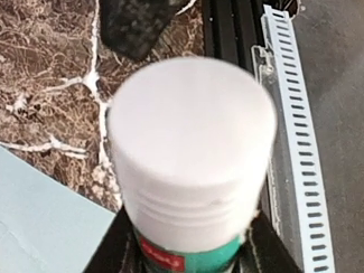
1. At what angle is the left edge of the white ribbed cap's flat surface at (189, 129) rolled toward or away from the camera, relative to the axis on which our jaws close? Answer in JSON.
{"direction": "toward", "degrees": 3}
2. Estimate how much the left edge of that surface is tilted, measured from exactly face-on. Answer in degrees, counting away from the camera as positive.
-3
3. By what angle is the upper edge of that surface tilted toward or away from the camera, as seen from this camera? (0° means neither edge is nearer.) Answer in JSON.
{"direction": "away", "degrees": 33}
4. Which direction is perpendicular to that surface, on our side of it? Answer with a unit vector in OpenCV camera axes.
(0.04, -0.53, -0.85)
